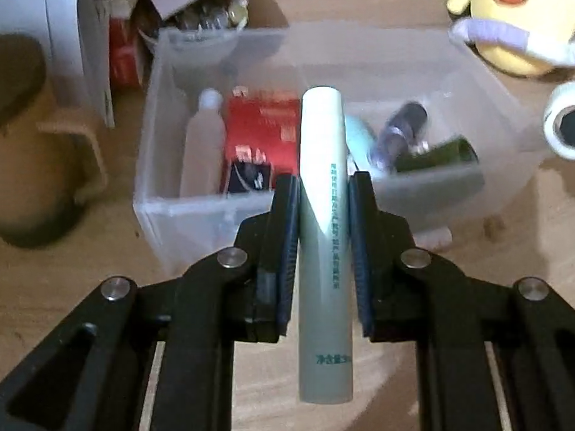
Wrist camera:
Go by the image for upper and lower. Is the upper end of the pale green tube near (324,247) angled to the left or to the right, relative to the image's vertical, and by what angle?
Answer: 0°.
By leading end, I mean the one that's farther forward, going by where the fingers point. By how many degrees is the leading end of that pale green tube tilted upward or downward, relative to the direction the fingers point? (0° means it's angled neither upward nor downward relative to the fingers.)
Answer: Up by 39°.
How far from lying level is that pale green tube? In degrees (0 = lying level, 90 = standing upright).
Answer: 17°.
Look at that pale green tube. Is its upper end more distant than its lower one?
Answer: Yep.
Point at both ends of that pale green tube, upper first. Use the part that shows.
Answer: (324,87) and (324,403)
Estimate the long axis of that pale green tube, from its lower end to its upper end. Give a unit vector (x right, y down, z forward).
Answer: (0.04, -0.96, 0.29)
